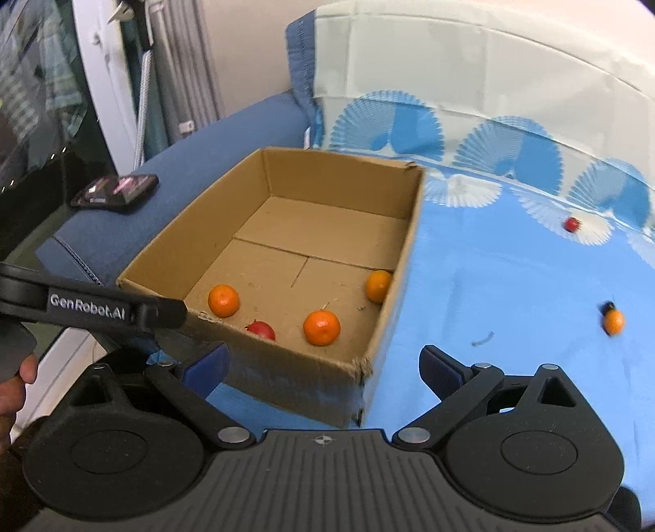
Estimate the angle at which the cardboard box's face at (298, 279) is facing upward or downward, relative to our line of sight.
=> 43° upward.
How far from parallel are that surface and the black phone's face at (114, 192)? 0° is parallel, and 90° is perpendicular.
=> 3°.
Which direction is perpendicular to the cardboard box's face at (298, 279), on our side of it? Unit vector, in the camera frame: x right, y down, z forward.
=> x=-0.05, y=-0.71, z=-0.70
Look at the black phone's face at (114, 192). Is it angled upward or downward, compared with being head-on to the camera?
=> Upward.
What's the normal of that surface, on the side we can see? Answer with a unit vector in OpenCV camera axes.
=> x=-0.01, y=-0.69, z=-0.72
